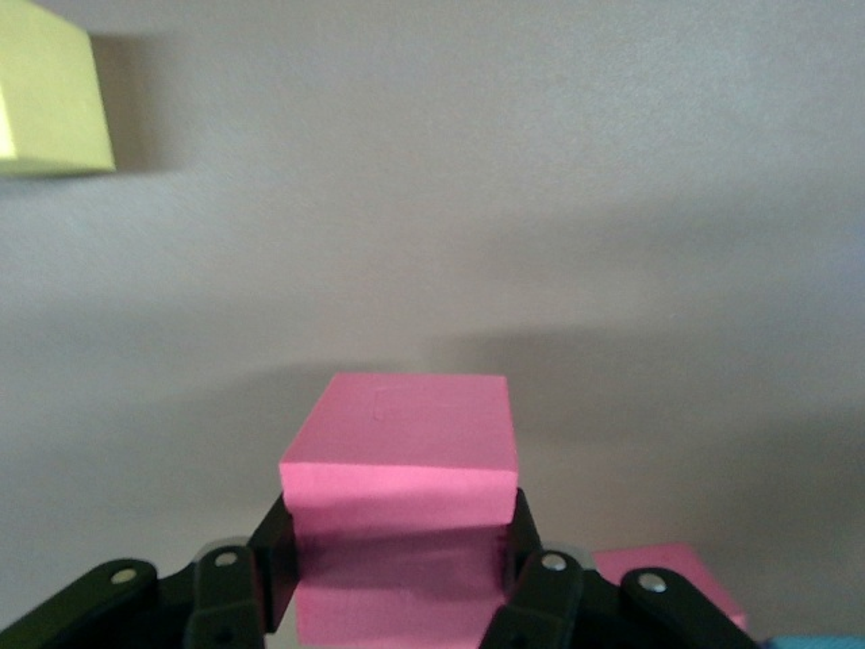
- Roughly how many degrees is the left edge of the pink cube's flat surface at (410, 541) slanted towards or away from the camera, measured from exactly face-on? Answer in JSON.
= {"direction": "away", "degrees": 6}
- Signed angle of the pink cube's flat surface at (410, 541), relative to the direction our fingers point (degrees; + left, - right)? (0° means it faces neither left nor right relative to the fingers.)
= 3
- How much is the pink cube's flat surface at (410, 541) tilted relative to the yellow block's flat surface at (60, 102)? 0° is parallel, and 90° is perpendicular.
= 85 degrees
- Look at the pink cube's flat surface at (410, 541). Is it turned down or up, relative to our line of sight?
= Down
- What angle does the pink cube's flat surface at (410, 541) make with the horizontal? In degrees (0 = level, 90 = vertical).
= 6 degrees
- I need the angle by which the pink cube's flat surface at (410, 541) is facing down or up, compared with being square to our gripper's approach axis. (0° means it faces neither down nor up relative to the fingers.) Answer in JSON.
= {"direction": "down", "degrees": 12}
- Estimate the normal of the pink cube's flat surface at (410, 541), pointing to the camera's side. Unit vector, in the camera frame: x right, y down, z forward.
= x=-0.05, y=0.29, z=-0.96
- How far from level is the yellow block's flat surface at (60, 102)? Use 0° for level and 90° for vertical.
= 89 degrees
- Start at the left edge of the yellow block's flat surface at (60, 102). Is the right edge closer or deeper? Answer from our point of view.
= Deeper
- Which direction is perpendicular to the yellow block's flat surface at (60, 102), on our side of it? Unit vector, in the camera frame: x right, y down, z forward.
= x=1.00, y=-0.05, z=0.01
